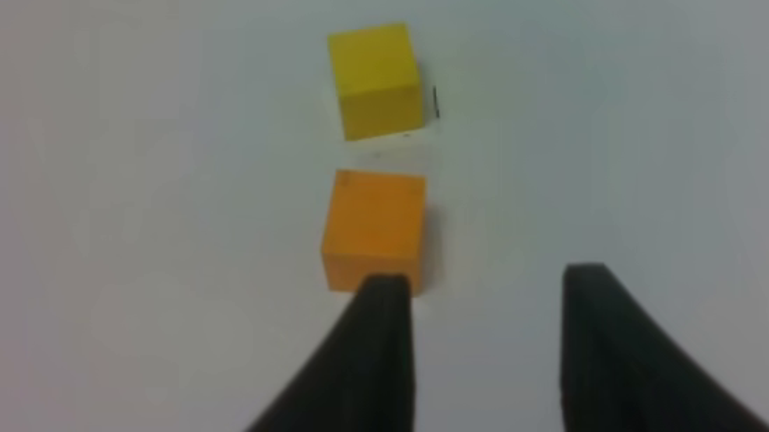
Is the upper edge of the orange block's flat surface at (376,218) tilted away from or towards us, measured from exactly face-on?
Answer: Away
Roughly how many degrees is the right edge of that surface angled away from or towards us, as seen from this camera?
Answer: Towards by 3°
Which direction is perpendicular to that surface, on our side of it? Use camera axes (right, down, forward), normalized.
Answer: x=-0.03, y=-0.50, z=-0.87
